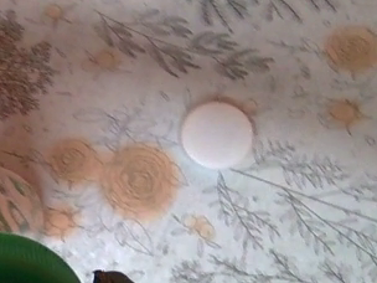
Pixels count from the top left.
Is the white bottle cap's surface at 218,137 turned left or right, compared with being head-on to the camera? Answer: right
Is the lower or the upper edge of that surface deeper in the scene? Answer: the upper edge
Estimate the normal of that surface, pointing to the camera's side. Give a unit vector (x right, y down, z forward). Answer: x=0.16, y=-0.14, z=-0.98
